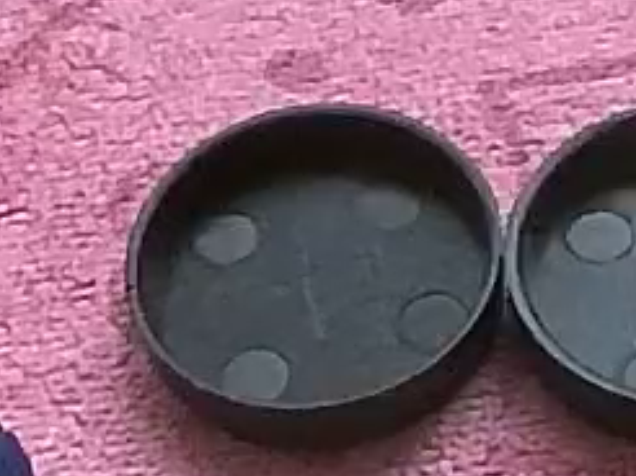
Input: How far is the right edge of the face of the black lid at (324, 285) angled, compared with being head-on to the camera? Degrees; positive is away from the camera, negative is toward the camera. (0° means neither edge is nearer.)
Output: -10
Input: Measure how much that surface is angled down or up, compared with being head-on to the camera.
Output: 35 deg up
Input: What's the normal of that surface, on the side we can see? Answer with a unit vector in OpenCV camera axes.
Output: x=-0.15, y=-0.59, z=-0.80
